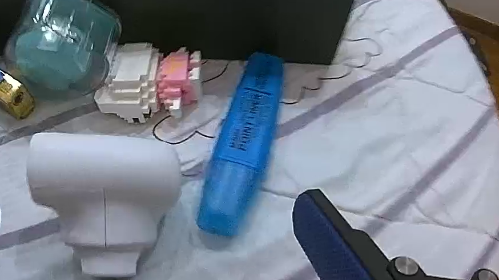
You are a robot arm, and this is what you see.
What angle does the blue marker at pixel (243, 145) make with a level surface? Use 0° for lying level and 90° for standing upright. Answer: 3°
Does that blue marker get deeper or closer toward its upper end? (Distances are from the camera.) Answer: deeper
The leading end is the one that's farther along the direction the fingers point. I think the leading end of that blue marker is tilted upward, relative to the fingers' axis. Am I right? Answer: yes
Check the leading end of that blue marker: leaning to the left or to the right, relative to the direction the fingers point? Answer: right
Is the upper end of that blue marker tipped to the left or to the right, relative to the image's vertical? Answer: right
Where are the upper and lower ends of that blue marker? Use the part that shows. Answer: (267, 54) and (214, 234)
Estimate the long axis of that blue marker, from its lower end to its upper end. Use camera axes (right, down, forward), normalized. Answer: x=0.22, y=-0.79, z=0.57
